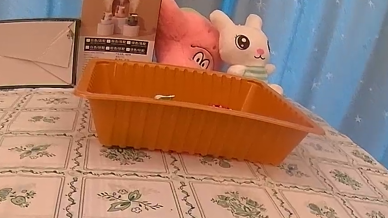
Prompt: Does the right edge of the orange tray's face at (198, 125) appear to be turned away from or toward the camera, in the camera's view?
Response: Away

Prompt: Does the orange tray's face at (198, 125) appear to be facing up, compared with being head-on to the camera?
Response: No

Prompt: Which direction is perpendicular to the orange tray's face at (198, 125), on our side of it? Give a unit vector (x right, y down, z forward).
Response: [0.10, 0.62, -0.78]

